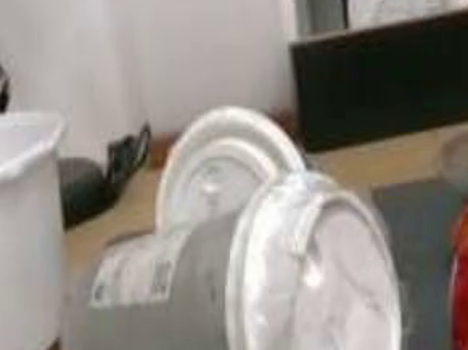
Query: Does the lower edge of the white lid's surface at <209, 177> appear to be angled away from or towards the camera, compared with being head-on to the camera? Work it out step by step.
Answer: Normal (right, down, forward): (-0.34, -0.35, -0.87)
Result: towards the camera
